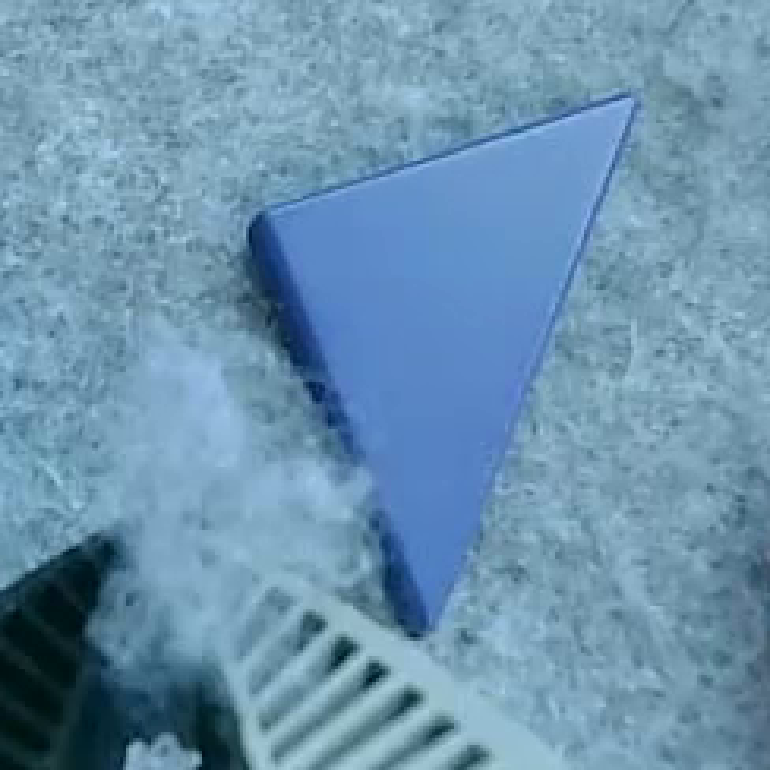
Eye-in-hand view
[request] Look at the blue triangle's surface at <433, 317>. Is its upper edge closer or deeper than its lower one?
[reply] deeper
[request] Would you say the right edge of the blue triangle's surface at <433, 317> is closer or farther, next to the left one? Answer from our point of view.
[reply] farther
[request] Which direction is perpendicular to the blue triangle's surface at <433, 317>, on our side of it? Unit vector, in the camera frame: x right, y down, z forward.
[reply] (0.24, -0.17, -0.95)
